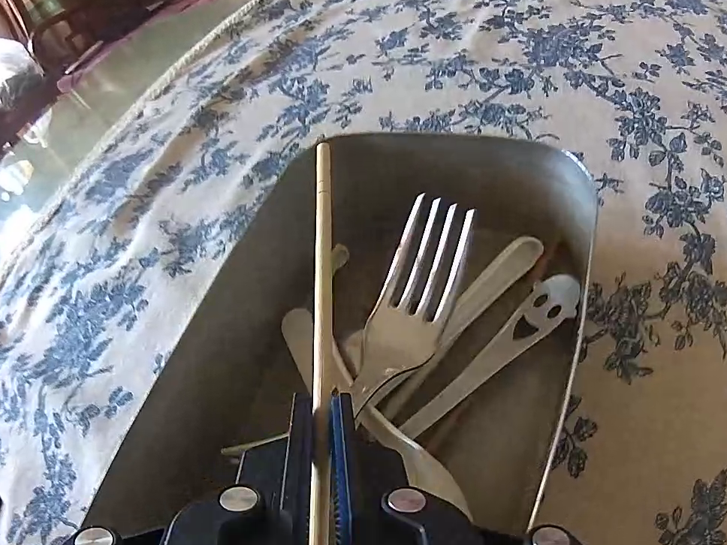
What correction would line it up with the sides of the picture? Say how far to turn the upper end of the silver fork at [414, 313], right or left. Turn it 29 deg left.
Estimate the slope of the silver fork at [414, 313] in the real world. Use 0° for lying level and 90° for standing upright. 10 deg.
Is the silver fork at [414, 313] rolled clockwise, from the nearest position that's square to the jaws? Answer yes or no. Yes.
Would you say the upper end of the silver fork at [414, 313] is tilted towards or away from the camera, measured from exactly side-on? Away.
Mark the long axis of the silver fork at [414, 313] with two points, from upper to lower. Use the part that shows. [471, 208] and [354, 415]
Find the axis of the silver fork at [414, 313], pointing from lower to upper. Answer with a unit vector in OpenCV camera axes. [0.50, -0.83, 0.23]
